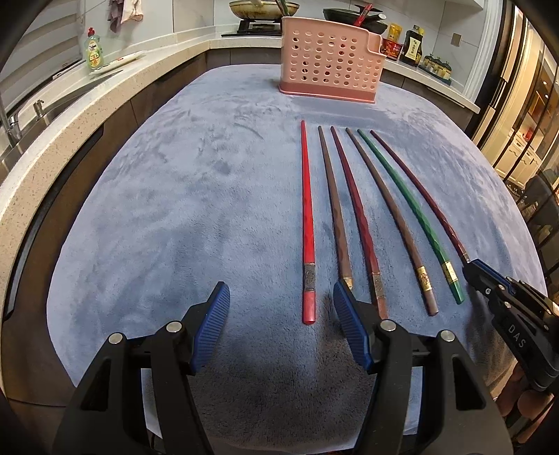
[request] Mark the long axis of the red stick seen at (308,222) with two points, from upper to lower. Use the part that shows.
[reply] (302,120) and (309,324)
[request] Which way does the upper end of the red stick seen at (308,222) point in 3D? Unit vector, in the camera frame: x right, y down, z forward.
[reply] [0.05, -0.82, 0.57]
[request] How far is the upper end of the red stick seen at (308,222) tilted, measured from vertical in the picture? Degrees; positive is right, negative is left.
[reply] -2
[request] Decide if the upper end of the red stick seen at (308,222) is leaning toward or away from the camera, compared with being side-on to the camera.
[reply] Away.
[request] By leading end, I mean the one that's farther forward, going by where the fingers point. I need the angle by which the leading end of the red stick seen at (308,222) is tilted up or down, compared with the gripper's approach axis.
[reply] Up by 39°.
